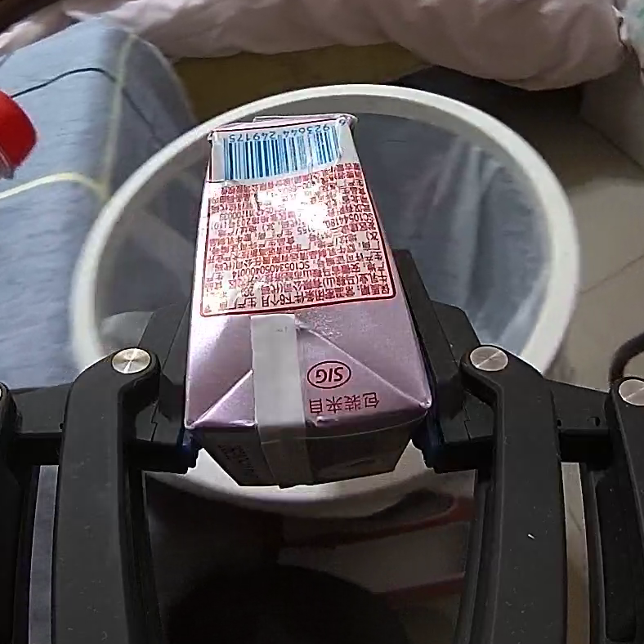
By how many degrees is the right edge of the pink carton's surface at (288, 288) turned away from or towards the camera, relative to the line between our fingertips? towards by 7°
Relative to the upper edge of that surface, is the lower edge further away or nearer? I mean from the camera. nearer
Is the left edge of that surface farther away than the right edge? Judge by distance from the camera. yes
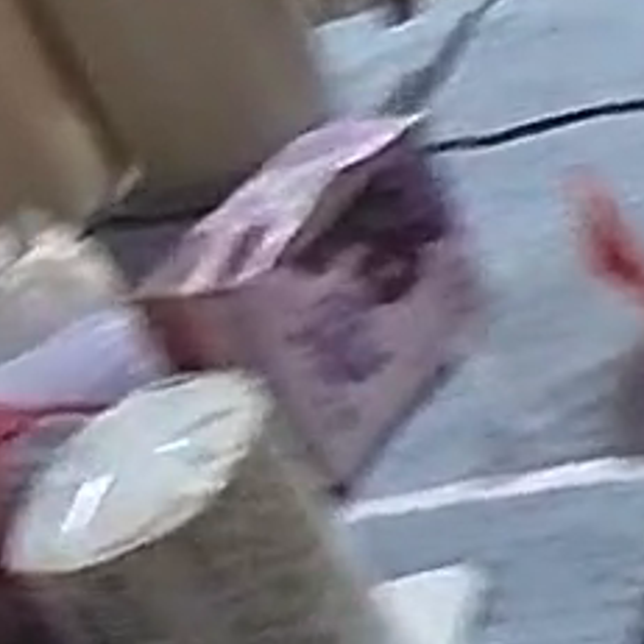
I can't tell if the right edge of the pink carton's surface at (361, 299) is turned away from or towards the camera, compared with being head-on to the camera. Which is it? away
